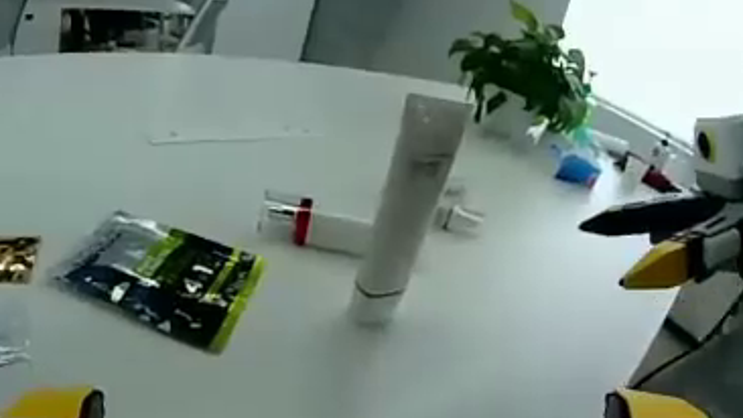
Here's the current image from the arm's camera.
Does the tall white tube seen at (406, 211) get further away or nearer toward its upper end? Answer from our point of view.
Nearer.
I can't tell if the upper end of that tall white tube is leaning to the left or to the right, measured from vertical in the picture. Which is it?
Right.
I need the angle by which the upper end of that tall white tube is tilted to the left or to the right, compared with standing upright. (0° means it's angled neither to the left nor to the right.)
0 degrees.
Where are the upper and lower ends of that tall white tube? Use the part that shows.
(445, 96) and (364, 324)
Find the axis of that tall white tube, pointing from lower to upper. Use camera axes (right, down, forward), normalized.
x=0.28, y=-0.87, z=-0.40
